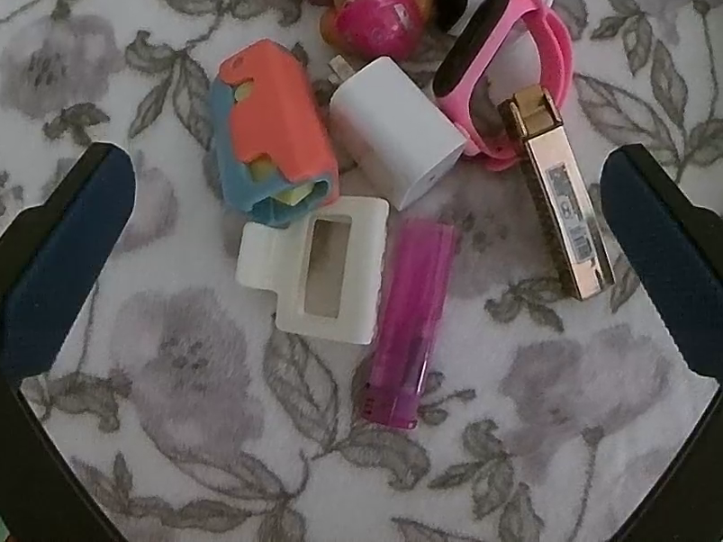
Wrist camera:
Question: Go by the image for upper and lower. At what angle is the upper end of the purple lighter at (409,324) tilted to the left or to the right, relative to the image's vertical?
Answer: right by 13 degrees

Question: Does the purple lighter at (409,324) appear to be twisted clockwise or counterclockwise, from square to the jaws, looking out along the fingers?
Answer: CW

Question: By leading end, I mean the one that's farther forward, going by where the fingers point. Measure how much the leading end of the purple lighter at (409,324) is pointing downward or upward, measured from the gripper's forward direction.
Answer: up by 46 degrees

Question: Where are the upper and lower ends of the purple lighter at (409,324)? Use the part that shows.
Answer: (431,219) and (385,427)

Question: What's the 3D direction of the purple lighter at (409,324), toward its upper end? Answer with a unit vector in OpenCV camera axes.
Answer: x=0.21, y=-0.98, z=0.00

